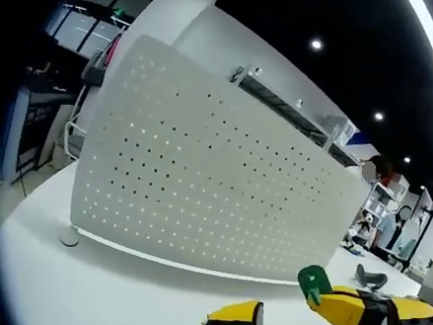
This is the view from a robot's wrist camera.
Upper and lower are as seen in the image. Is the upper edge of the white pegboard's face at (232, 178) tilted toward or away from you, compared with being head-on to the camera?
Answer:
toward
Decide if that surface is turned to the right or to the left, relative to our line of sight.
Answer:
right
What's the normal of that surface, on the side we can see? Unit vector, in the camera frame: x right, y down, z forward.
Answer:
x=0.18, y=0.20, z=-0.96
